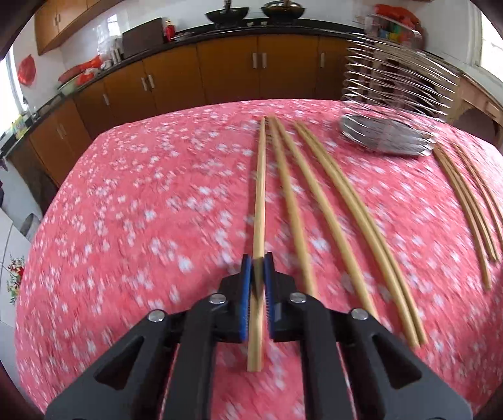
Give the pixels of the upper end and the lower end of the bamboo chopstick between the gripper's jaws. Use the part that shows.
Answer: (262, 118) and (254, 371)
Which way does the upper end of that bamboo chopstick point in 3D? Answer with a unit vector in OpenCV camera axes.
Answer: (0.05, -0.78, 0.62)
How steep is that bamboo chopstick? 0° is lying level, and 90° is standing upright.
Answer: 1 degree
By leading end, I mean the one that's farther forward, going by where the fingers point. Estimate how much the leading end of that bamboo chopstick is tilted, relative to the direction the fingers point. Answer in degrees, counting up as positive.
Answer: 36
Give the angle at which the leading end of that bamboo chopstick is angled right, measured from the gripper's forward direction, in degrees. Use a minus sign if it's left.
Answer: 2
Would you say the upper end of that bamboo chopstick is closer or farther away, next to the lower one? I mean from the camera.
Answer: farther away
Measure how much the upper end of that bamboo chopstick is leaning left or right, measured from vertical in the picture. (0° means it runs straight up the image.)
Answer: right by 2 degrees
